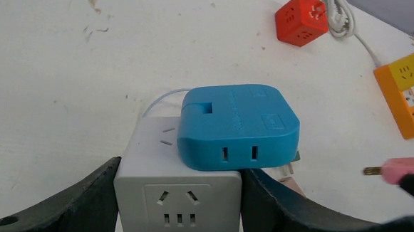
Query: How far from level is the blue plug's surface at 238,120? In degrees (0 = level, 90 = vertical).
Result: 50°
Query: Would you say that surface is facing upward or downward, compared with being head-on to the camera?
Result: upward
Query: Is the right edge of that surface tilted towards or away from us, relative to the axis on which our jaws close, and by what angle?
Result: 5° towards us
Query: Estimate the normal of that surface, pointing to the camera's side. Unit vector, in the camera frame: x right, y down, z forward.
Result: (-0.05, -0.87, -0.49)
